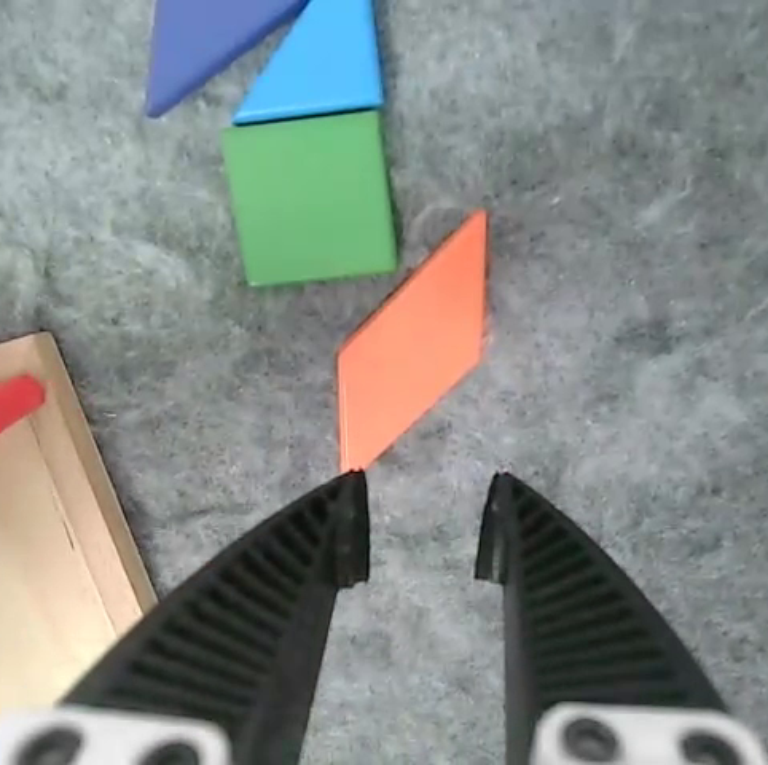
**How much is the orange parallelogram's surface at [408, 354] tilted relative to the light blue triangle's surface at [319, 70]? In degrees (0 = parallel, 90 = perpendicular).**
6 deg

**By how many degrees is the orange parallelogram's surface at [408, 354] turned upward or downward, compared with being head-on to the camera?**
Down by 16 deg

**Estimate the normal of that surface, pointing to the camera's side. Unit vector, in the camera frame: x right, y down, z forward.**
[-0.01, 0.30, -0.95]

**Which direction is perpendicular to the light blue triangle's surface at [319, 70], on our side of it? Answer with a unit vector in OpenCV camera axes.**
[-0.11, 0.25, -0.96]

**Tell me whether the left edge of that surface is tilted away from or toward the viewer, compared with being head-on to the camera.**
Away

